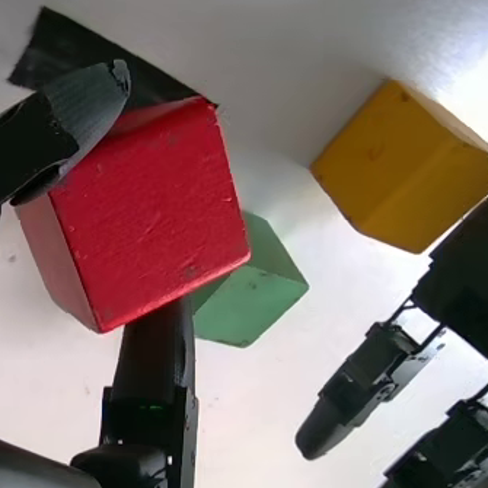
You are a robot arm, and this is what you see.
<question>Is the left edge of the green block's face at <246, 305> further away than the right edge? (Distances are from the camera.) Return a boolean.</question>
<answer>False</answer>
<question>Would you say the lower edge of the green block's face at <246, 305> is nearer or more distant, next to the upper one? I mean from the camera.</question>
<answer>More distant</answer>
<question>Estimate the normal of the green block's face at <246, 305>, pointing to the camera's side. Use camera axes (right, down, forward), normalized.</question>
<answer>[0.39, 0.63, -0.67]</answer>
